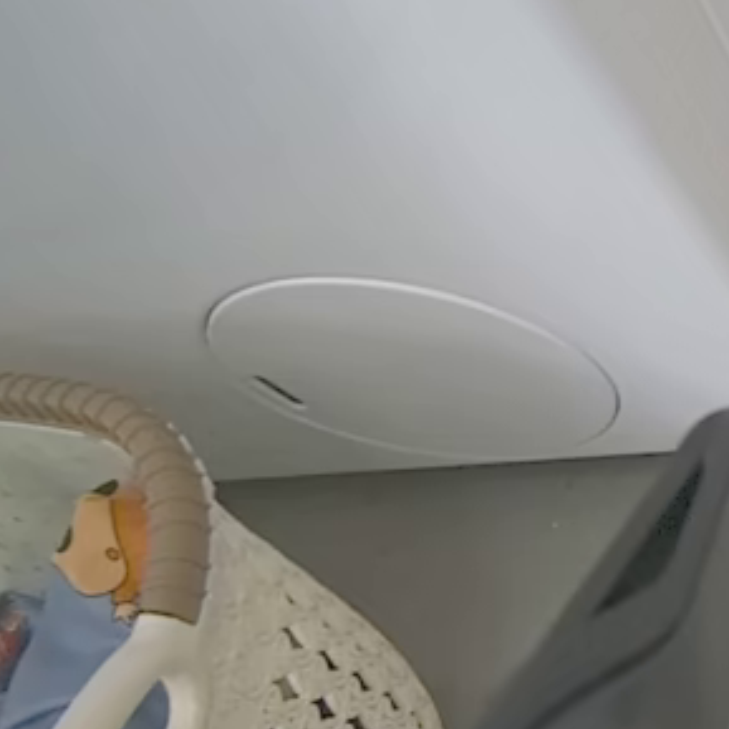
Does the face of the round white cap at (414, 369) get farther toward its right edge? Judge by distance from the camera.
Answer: no
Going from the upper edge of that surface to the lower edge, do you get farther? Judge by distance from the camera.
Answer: yes
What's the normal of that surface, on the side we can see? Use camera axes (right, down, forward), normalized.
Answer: [-0.25, 0.87, -0.42]
